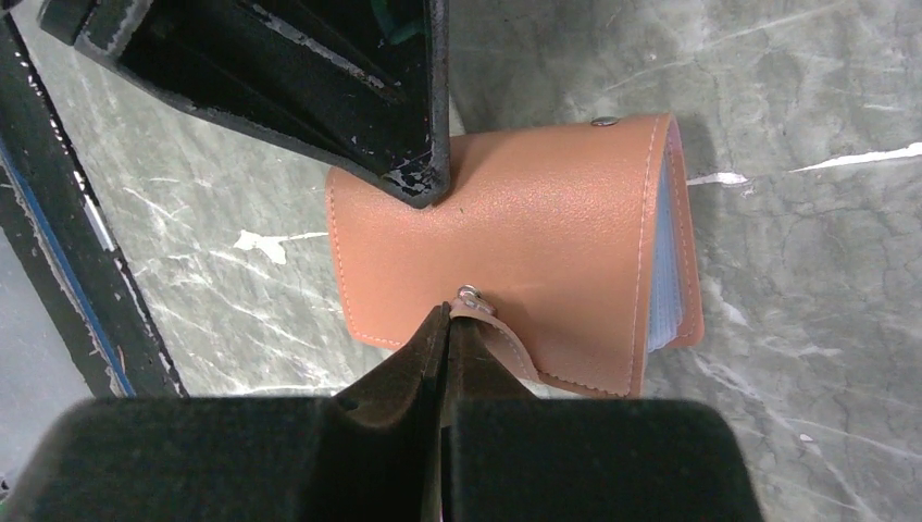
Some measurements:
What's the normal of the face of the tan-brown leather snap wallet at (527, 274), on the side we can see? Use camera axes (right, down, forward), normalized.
(-0.47, 0.33, -0.82)

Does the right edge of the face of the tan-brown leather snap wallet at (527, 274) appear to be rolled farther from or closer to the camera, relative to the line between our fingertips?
Closer to the camera.

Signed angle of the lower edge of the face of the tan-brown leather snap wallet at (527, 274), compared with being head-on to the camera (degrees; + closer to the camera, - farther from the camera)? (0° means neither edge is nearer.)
-22

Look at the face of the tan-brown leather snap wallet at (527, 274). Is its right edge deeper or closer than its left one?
Closer.

